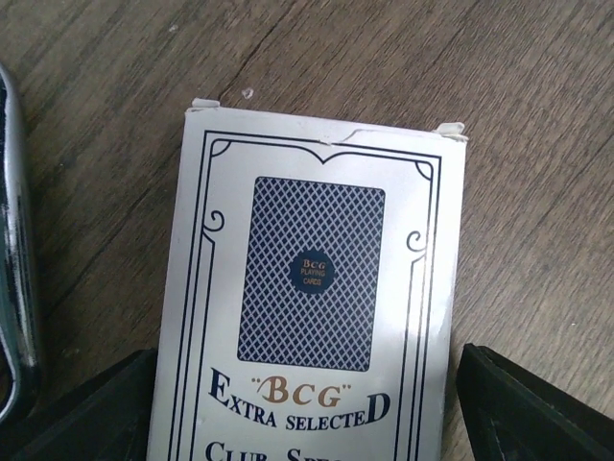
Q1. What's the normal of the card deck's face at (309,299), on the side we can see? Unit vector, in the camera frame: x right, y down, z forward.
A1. (0.04, -0.04, -1.00)

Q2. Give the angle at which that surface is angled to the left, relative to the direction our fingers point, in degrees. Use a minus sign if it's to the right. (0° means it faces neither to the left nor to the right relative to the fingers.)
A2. -4

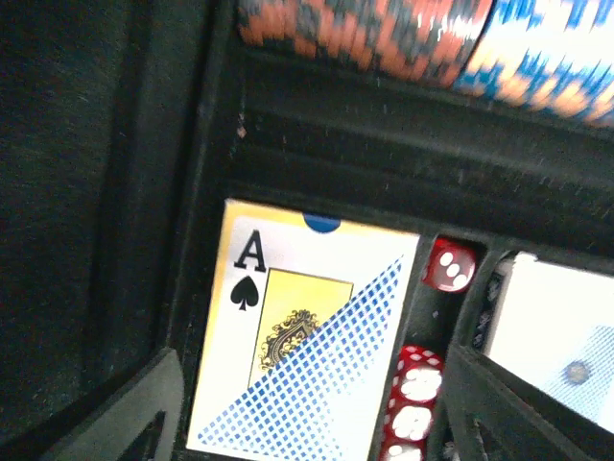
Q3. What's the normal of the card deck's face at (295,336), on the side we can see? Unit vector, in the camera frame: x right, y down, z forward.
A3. (0.01, 0.12, -0.99)

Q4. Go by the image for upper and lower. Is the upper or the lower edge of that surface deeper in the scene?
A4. lower

